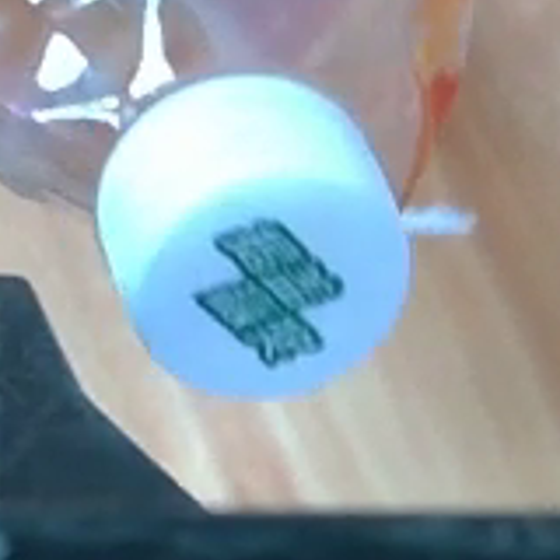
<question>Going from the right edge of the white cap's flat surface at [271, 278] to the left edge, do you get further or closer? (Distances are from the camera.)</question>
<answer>Closer</answer>
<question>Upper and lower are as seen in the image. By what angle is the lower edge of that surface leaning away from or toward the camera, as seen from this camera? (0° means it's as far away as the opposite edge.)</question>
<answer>Away from the camera by 36°</answer>
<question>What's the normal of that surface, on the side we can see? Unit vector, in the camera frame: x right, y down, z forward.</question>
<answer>[0.30, 0.56, -0.77]</answer>
